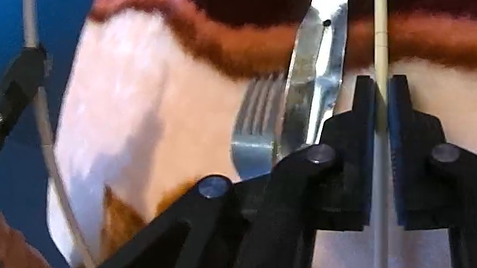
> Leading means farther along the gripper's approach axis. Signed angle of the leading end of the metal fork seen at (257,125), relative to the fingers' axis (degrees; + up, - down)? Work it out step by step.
Ends: upper (269,69); lower (247,180)
Axis, lower to upper (right, down, forward): x=0.22, y=-0.97, z=0.12
Fingers: x=0.35, y=-0.60, z=0.72
Result: 42
